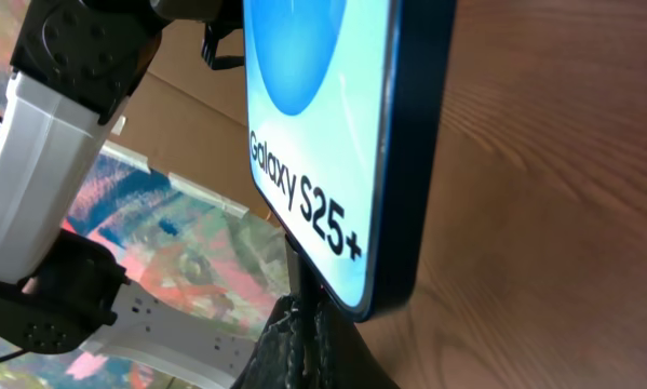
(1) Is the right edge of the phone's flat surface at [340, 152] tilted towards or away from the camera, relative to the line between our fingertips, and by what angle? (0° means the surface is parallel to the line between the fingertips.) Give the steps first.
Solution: Normal (right, down, forward): [-0.89, 0.09, -0.45]
Line between the fingertips: [1.00, 0.01, 0.07]
Result: Towards the camera by 67 degrees
